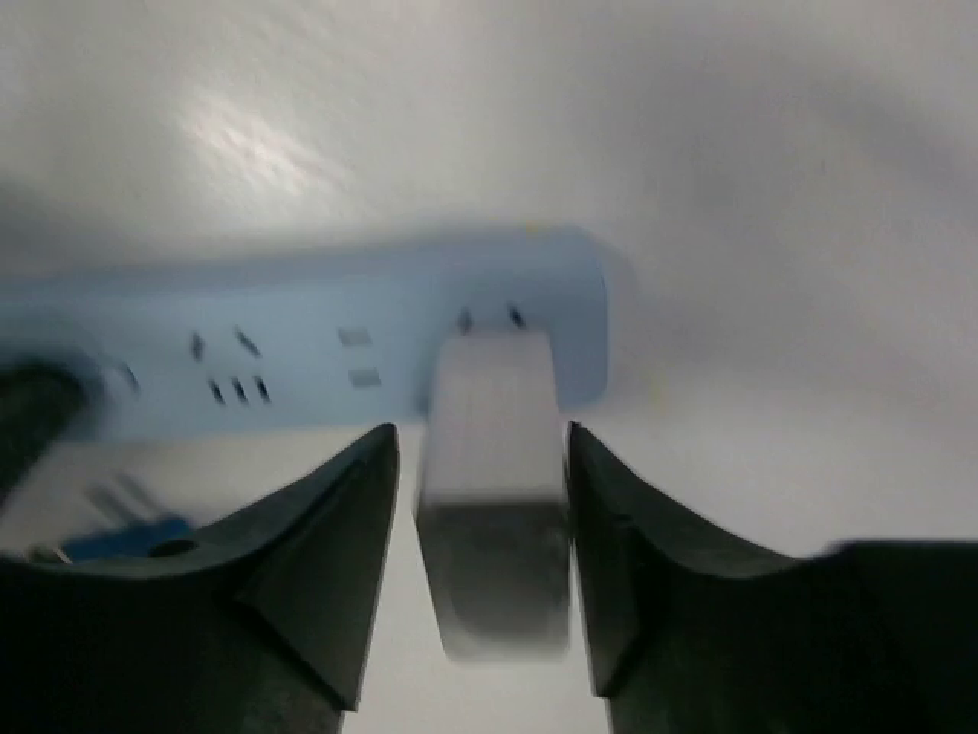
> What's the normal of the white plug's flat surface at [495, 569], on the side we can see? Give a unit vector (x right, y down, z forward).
(0.07, 0.54, -0.84)
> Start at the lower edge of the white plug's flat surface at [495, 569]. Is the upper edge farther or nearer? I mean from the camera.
nearer
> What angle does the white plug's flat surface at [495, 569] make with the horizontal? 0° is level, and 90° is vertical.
5 degrees
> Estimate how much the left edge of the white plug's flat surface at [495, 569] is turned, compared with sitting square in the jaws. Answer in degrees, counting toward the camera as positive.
6
